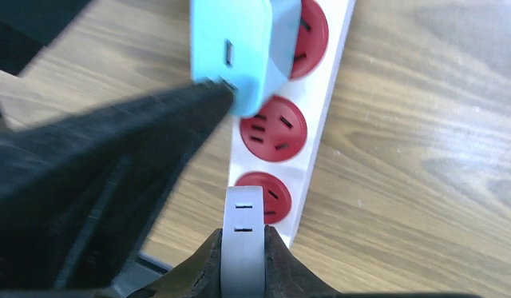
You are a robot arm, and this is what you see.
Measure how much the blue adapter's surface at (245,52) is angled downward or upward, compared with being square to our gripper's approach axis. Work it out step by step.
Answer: Normal (right, down, forward): [-0.37, 0.42, -0.83]
Fingers: [0.00, -0.67, 0.74]
Result: 16° upward
